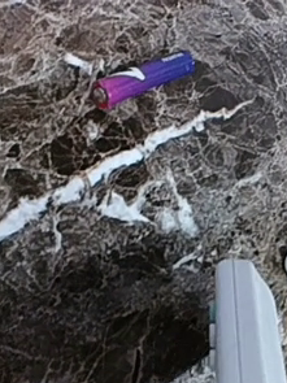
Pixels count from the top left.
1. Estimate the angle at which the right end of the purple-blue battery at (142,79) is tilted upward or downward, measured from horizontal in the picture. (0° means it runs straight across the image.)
21 deg up
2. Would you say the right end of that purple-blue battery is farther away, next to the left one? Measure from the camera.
yep
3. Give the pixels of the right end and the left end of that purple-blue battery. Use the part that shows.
(193,60) and (92,99)
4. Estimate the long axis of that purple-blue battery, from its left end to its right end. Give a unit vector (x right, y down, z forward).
[0.72, -0.44, 0.53]
